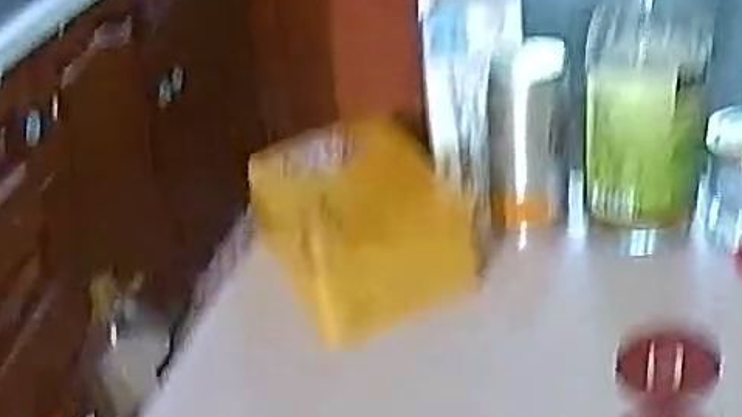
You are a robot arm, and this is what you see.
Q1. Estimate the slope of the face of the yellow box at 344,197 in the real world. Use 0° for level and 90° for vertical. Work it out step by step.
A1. Normal (right, down, forward): (-0.16, -0.86, -0.48)
Up: (-0.17, -0.87, -0.47)
Result: 1 deg.

